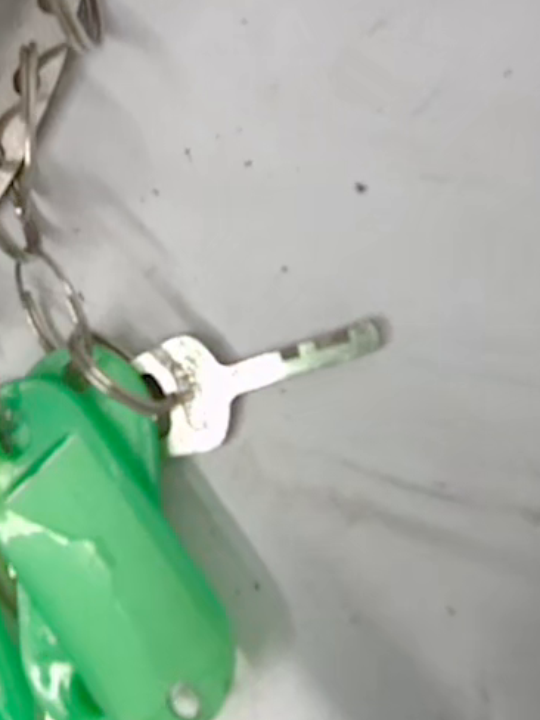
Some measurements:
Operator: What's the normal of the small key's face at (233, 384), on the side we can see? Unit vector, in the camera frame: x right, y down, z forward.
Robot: [-0.30, 0.08, -0.95]
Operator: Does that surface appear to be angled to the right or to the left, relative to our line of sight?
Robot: to the left
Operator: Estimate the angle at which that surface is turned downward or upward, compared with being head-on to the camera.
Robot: 6° downward
